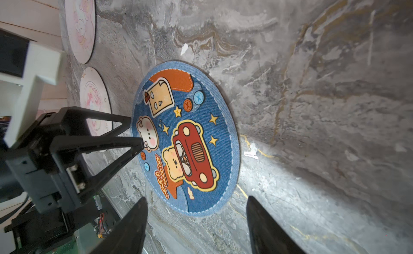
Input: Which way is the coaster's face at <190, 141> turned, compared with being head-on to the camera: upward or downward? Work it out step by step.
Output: Normal (right, down, forward): [-0.55, 0.18, -0.82]
Result: down
